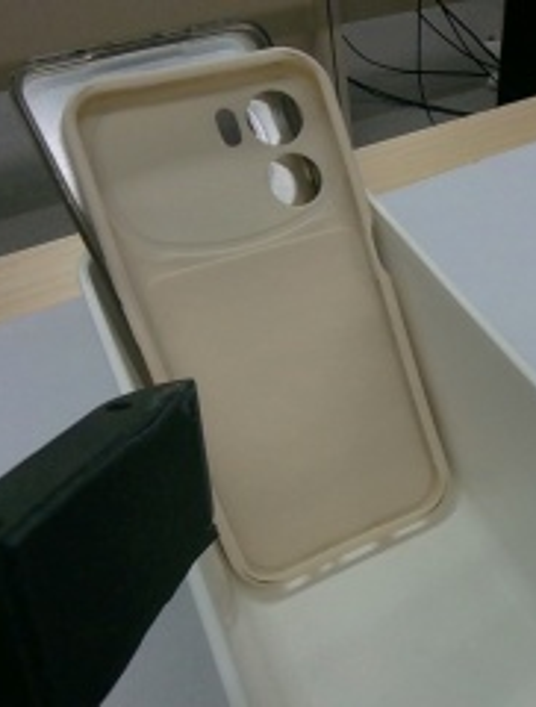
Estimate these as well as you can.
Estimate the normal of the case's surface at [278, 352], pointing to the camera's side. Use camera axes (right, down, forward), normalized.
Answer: x=0.07, y=0.08, z=-0.99
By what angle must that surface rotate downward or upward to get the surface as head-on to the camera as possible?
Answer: turn it up by 4 degrees
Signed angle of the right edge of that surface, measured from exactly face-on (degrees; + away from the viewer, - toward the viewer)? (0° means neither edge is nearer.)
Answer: 5
